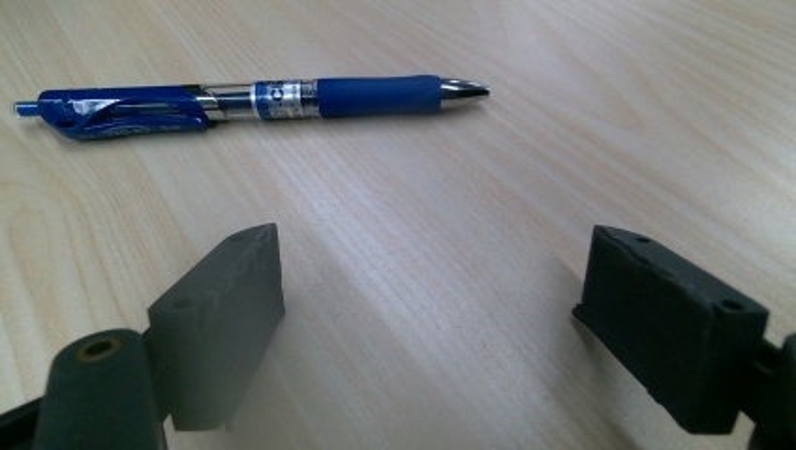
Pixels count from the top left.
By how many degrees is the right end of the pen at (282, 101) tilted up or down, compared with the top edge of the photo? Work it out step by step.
Ends: right (489, 91); left (16, 115)
Result: 3° up.

